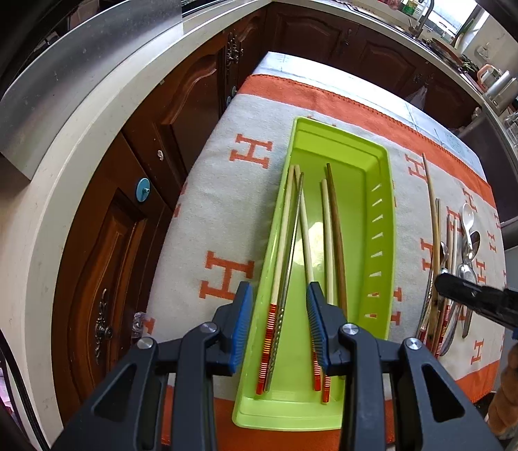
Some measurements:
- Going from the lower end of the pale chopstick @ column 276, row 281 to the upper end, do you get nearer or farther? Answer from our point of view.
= Farther.
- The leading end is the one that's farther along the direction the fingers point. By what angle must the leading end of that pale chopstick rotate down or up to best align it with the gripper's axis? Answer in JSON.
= {"turn": "down", "degrees": 56}
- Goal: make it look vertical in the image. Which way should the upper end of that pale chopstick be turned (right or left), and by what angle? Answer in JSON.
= {"turn": "left", "degrees": 8}
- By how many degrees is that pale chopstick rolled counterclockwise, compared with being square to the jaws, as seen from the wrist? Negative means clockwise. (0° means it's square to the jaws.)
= -9
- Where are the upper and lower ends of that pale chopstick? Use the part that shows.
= column 291, row 166 and column 260, row 394
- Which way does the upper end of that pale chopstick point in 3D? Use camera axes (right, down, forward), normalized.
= (0.16, -0.92, 0.35)
